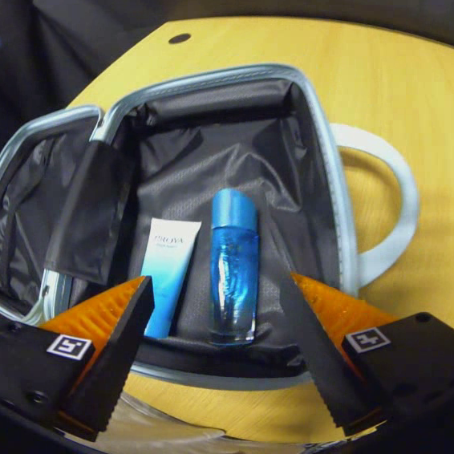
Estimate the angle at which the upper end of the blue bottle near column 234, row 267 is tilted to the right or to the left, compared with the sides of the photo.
right by 1°
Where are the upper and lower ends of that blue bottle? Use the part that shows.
column 233, row 188 and column 232, row 345
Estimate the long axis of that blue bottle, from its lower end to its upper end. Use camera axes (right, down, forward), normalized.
(0.01, -0.97, 0.24)
